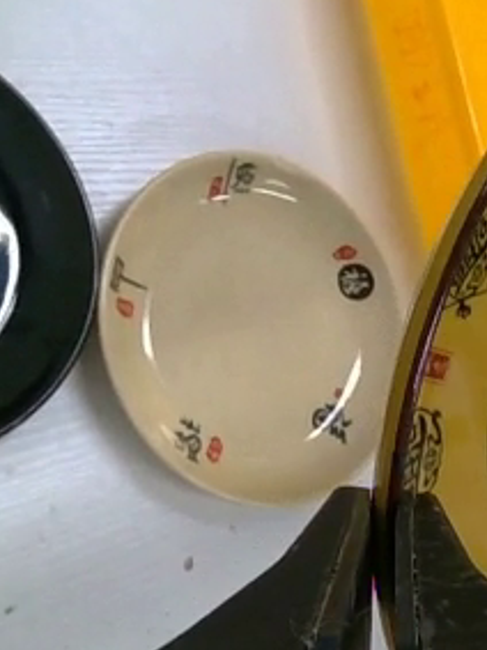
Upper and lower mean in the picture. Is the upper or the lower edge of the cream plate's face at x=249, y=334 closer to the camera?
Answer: the lower edge
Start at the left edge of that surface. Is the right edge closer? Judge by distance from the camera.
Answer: no
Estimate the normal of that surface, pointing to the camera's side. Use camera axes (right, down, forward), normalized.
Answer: x=0.52, y=-0.16, z=-0.84
